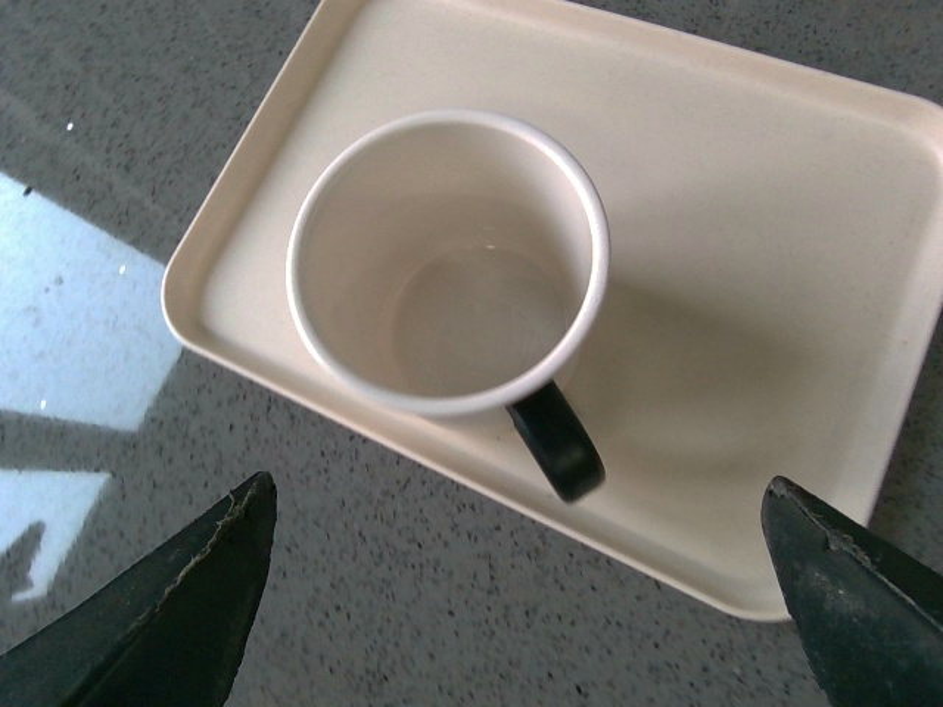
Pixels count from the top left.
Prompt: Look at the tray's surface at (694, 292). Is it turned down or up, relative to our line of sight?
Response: Up.

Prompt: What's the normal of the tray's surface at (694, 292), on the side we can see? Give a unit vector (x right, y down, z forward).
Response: (-0.13, -0.26, -0.96)

